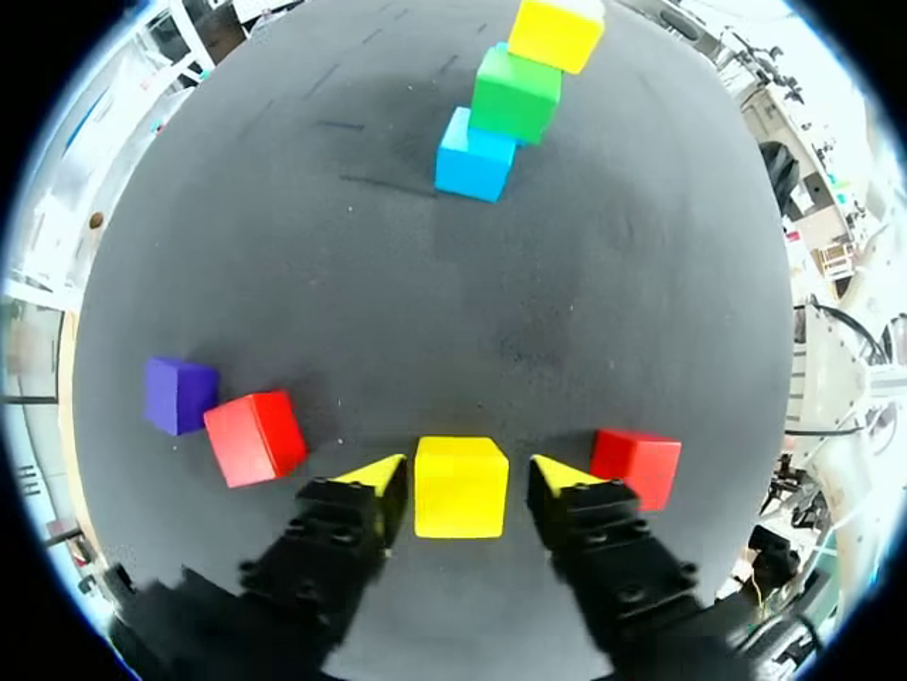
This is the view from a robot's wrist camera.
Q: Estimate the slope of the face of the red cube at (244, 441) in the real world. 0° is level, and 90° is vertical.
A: 2 degrees.
